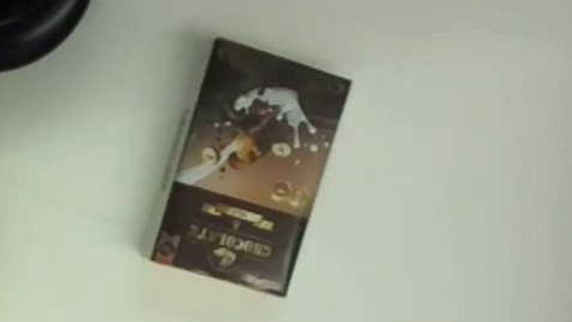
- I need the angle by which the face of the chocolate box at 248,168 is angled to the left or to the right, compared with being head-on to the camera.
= Right by 18°.
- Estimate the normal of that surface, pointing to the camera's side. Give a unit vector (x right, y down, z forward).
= (0.35, 0.02, -0.94)
